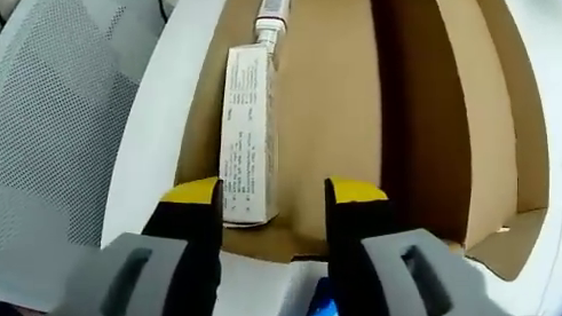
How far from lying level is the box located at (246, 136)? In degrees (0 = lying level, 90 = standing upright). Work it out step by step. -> Ends: upper (252, 44); lower (243, 226)
Axis, lower to upper (right, down, forward): (0.00, -0.98, 0.21)
Up: (-0.09, -0.16, -0.98)
Result: 3°
